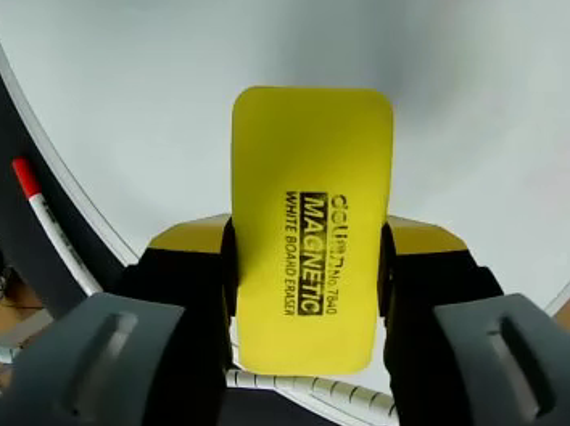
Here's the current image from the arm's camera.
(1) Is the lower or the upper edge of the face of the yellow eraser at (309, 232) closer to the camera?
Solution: upper
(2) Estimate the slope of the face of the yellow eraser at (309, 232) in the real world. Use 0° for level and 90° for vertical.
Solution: 7 degrees
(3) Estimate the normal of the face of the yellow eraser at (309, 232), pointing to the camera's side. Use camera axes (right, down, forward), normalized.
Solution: [-0.05, 0.26, -0.97]
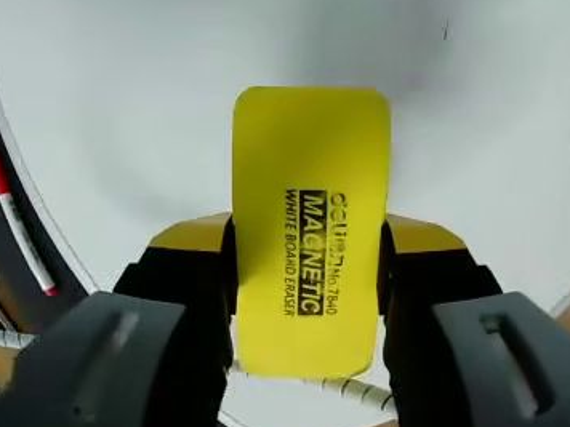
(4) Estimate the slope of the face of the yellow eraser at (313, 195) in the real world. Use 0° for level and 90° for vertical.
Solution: 15 degrees
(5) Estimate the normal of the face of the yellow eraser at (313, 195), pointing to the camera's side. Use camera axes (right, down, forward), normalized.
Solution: [0.01, 0.10, -0.99]
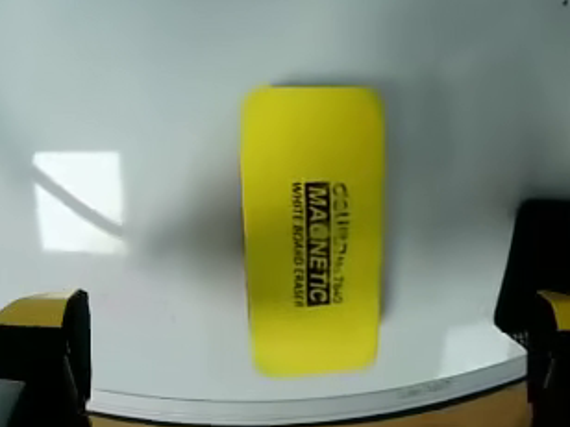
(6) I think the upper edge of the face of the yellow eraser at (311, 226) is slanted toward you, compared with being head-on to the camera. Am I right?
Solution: yes
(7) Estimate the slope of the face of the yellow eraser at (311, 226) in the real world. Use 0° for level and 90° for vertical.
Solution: 2 degrees
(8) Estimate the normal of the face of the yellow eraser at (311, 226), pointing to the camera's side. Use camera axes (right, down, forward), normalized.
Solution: [0.05, 0.21, -0.98]
